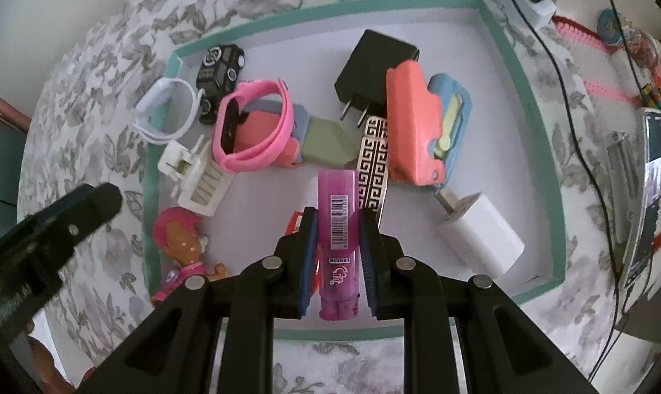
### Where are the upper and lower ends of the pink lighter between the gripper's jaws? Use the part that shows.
[338, 169] and [339, 320]

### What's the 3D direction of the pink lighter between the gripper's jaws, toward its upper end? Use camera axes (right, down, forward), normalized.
x=0.00, y=-1.00, z=0.05

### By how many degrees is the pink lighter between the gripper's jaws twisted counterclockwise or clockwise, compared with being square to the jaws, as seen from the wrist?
0 deg.

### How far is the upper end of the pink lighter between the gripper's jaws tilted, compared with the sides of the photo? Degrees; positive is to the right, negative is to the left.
0

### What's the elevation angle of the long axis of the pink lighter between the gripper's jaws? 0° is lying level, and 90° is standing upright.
4 deg.

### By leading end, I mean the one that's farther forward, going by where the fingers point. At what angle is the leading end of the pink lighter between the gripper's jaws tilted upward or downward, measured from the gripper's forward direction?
62 deg up.

